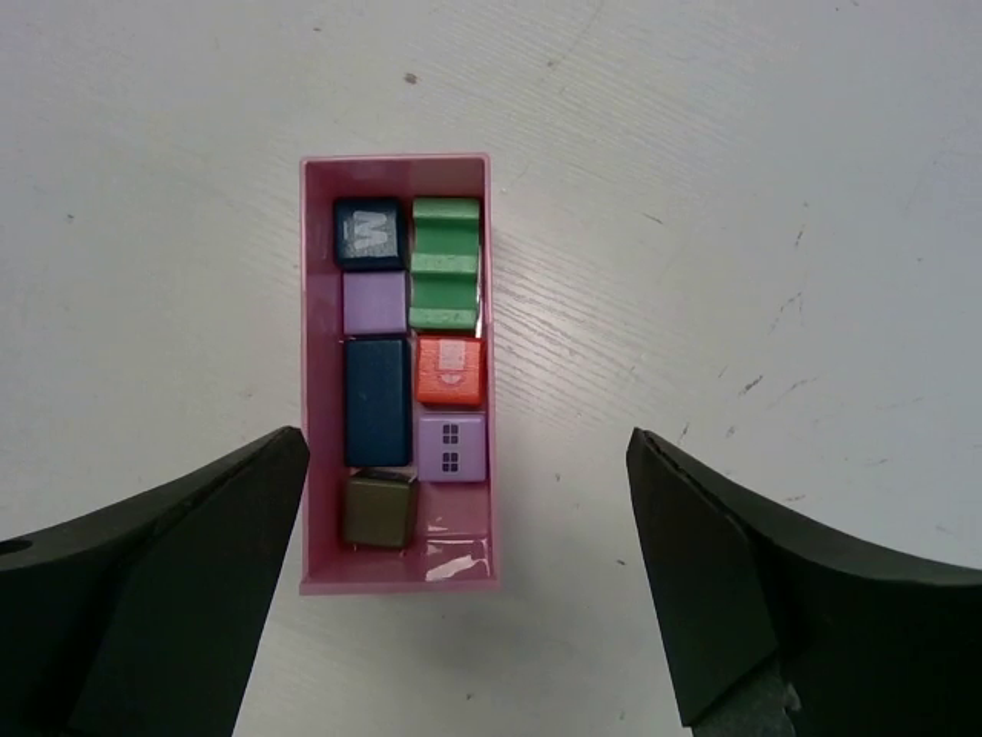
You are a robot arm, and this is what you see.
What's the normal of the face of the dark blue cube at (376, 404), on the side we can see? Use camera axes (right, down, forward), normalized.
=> x=-0.03, y=-0.07, z=-1.00
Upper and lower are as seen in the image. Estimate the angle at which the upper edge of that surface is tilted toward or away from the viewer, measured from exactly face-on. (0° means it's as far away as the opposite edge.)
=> away by 1°
